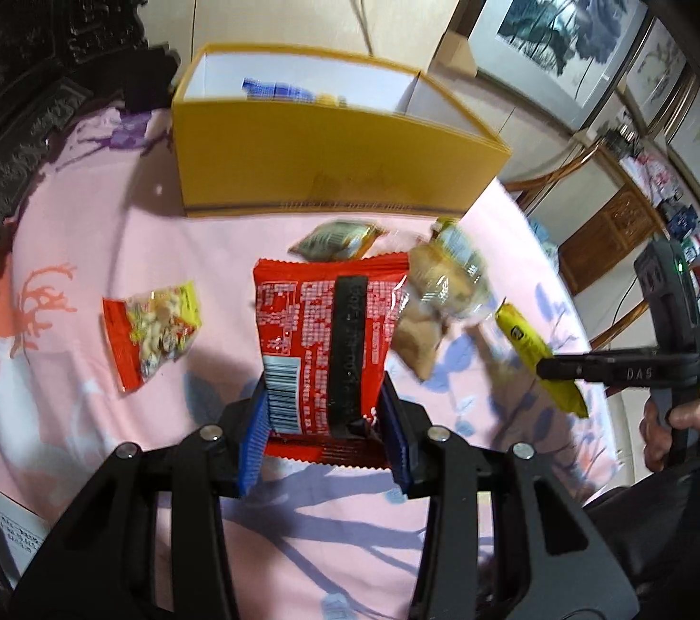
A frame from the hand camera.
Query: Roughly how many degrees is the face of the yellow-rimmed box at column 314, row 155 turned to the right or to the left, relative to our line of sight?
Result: 13 degrees right.
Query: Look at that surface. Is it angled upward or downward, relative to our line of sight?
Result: Down.
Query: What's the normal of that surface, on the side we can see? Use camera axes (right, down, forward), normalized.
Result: x=0.24, y=0.89, z=-0.38
